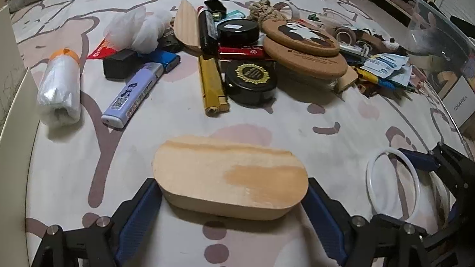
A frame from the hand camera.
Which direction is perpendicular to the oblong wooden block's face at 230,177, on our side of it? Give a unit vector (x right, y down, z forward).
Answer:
(0.13, -0.57, -0.81)
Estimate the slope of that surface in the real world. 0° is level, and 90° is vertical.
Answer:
2 degrees
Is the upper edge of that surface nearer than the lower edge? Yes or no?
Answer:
no
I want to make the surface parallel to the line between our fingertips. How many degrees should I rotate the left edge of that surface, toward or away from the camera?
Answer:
turn it away from the camera by 5 degrees
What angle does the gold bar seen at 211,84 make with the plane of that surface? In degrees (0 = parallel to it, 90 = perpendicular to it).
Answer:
0 degrees
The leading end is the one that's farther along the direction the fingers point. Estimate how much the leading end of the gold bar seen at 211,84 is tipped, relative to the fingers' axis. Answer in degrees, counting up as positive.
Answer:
38
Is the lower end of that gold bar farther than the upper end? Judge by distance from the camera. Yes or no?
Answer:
no
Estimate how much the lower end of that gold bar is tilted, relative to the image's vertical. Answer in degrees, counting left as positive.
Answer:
-10
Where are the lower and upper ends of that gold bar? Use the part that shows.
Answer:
216,114 and 206,54
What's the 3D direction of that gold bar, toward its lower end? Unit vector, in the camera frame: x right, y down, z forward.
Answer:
(0.20, 0.81, -0.55)
